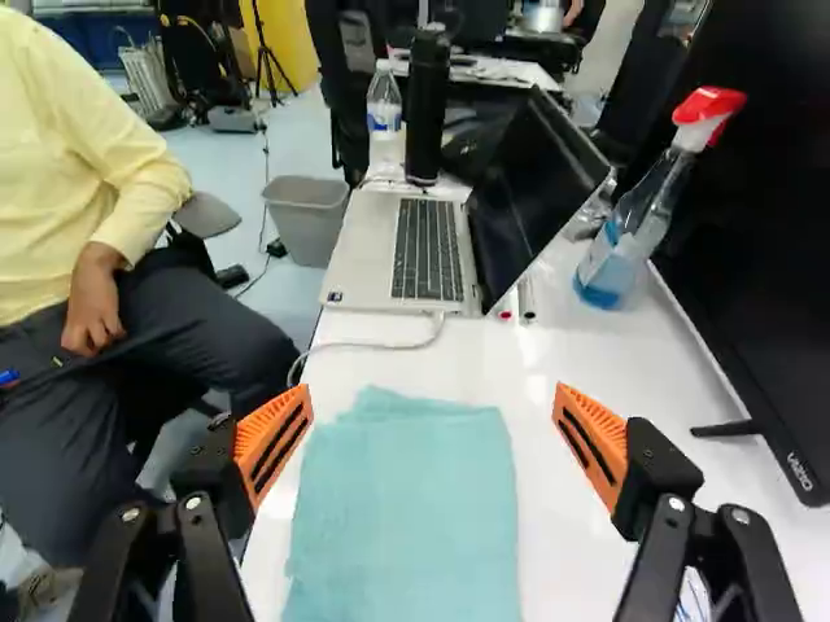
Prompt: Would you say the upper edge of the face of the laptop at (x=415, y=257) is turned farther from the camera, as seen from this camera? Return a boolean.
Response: true

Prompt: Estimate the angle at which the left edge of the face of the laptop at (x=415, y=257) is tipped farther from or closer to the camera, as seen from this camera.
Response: 5 degrees closer

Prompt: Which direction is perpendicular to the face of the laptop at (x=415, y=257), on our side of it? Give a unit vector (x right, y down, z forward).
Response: (0.05, -0.67, -0.74)

